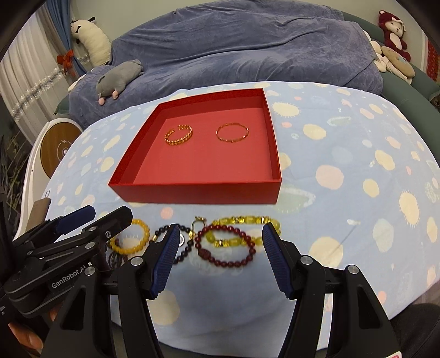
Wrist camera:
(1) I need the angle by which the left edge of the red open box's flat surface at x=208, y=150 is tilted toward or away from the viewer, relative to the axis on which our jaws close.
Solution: away by 11°
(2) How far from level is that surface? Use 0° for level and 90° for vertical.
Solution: 1°
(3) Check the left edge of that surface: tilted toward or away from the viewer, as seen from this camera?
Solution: away
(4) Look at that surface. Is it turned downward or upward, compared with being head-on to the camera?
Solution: up
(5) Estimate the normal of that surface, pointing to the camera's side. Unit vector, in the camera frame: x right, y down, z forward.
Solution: x=-0.19, y=-0.59, z=-0.78
